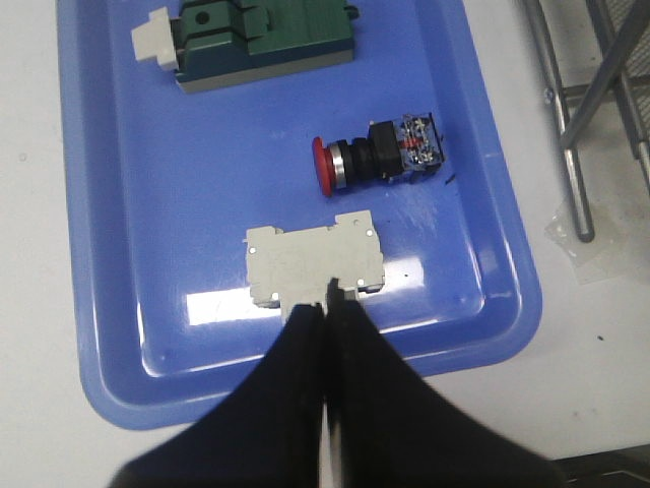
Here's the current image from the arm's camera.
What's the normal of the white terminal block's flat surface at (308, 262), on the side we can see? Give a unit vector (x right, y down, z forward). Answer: (-0.06, -0.16, -0.98)
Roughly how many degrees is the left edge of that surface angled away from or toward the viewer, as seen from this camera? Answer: Away by 5°
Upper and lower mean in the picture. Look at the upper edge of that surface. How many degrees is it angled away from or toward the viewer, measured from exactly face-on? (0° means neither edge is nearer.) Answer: Away by 7°
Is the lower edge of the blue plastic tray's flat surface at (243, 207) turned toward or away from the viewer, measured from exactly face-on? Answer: Toward
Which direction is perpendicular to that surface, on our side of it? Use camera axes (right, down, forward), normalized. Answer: (-0.06, -0.17, -0.98)
